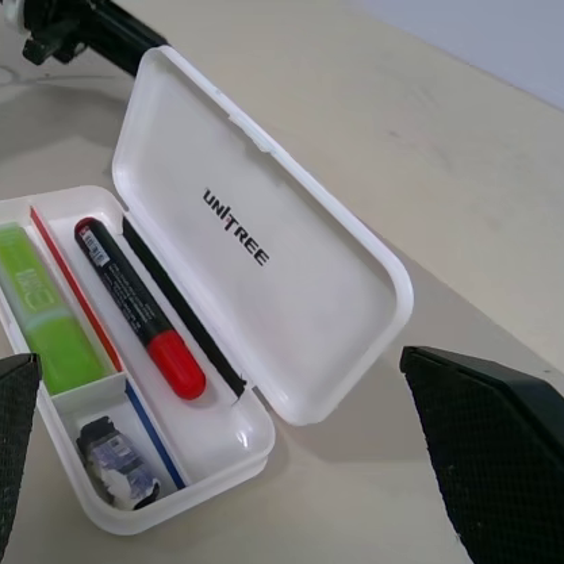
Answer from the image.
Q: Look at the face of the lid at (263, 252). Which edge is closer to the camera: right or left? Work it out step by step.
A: Normal (right, down, forward): x=-0.71, y=0.11, z=-0.70
Result: right
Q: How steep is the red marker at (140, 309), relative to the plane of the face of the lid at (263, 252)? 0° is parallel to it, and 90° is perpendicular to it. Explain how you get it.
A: Ends: upper (80, 220); lower (199, 395)
Axis, lower to upper (right, down, forward): x=-0.59, y=-0.66, z=0.46
Other normal: x=-0.71, y=0.11, z=-0.70
Result: 2 deg
